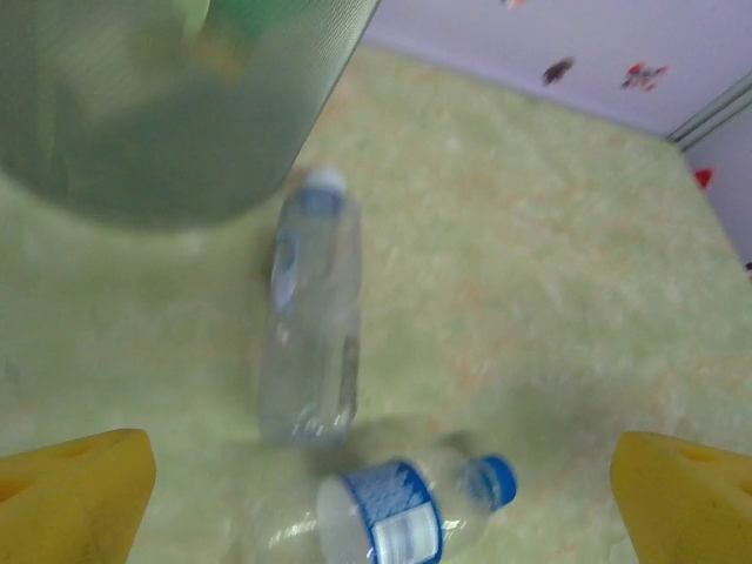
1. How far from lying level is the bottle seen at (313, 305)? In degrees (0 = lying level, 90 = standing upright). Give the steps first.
Ends: upper (322, 167); lower (305, 447)
Axis, lower to upper (right, down, forward): (-0.02, -0.83, 0.56)
Up: (0.42, -0.45, -0.79)
Result: 4°
